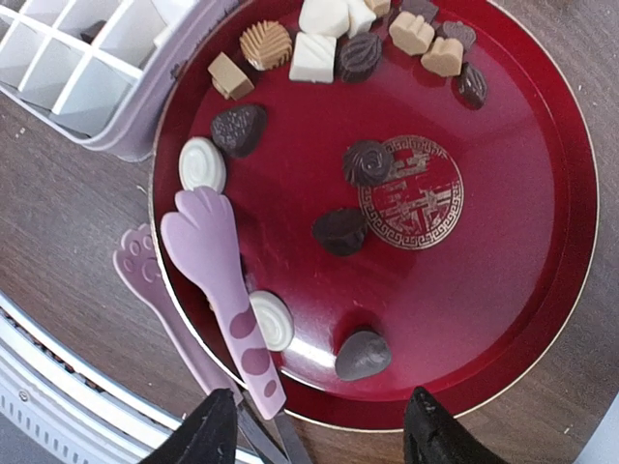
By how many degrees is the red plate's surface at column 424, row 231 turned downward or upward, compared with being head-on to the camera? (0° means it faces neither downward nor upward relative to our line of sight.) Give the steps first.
Normal (right, down, forward): [0.06, 0.06, -1.00]
Result: 4 degrees down
